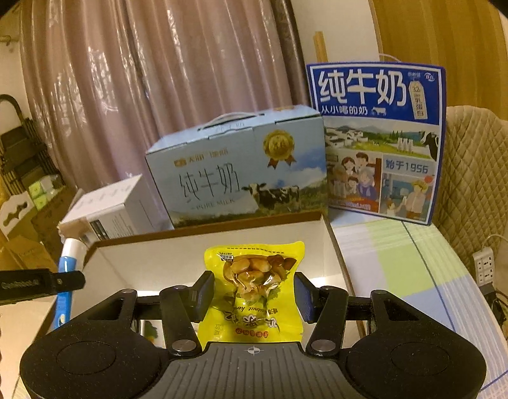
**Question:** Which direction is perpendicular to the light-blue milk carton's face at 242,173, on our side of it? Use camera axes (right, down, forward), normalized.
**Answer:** x=0.07, y=0.48, z=-0.87

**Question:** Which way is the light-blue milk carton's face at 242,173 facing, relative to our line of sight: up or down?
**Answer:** down

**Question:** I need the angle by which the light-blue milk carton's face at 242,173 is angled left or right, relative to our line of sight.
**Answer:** right by 2 degrees

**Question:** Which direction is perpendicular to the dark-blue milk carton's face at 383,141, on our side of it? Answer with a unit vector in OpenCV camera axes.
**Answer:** x=-0.54, y=0.50, z=-0.68

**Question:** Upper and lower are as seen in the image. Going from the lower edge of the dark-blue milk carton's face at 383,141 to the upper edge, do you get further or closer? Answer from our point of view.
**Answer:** closer

